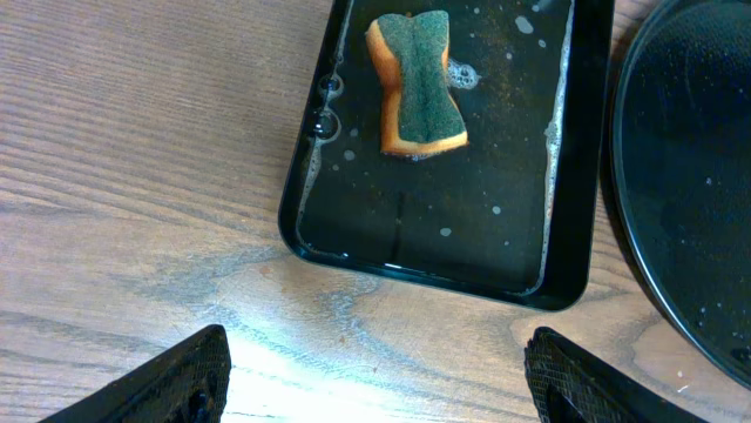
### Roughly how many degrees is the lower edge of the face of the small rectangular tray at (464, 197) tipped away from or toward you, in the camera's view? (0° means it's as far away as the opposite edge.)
Toward me by 11°

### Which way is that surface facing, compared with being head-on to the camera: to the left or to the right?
To the right

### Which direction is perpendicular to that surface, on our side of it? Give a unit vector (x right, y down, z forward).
(0.16, -0.15, -0.98)

